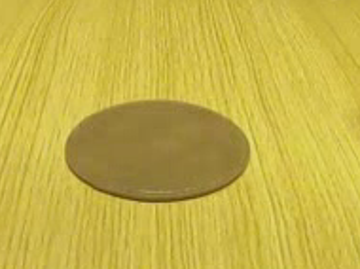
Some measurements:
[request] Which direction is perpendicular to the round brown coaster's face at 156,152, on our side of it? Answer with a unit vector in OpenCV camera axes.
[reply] [0.04, -0.83, -0.56]
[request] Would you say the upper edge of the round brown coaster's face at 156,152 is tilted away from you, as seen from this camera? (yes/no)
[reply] yes
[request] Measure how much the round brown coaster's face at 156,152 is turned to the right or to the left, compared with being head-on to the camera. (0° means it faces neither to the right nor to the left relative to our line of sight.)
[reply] 1 degree to the right
